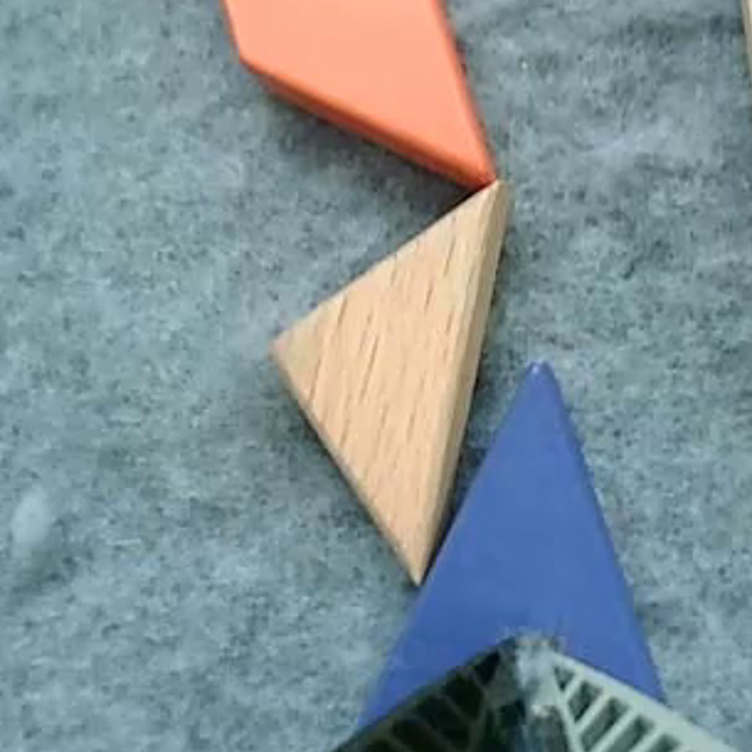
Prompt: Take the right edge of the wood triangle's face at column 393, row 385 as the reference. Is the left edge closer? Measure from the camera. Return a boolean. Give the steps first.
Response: Normal (right, down, forward): (-0.29, -0.17, -0.94)
Result: false

